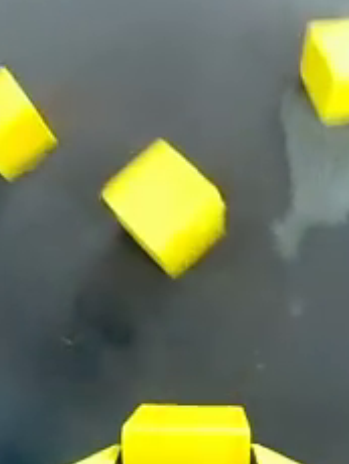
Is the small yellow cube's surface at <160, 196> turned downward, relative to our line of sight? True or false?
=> false
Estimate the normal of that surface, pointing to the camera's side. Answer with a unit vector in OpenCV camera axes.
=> x=-0.03, y=-0.29, z=-0.96
